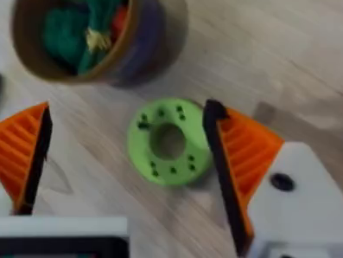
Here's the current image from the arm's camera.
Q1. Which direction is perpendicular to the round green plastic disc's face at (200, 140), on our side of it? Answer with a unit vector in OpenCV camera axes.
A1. [-0.36, 0.02, -0.93]

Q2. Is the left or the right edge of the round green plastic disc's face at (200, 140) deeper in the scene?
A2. the left edge

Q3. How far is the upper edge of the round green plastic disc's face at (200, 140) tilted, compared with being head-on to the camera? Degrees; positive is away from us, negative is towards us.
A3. -3

